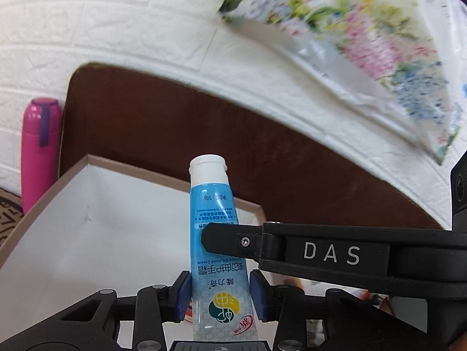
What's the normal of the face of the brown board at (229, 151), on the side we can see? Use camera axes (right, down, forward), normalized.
x=0.06, y=0.38, z=-0.92

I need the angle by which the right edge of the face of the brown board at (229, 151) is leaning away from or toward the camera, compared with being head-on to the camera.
away by 3°

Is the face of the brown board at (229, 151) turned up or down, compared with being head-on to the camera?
down

